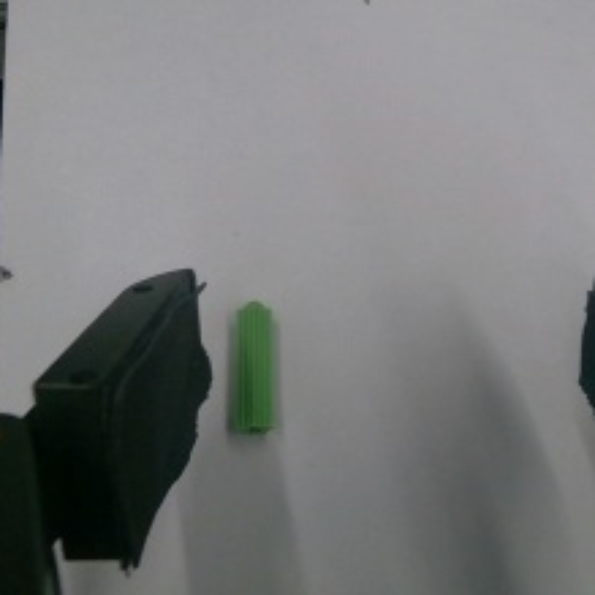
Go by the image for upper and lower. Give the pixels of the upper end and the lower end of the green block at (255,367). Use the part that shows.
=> (256,302) and (254,433)
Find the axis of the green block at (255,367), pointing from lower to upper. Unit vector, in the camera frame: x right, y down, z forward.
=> x=-0.02, y=-0.87, z=0.49
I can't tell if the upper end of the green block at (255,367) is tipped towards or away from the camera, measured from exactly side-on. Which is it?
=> away
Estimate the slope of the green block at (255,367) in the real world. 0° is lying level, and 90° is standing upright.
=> 5°
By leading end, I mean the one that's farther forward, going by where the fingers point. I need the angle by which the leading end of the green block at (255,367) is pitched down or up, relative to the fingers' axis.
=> up by 40°
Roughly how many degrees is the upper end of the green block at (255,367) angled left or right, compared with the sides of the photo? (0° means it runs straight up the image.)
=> right by 1°
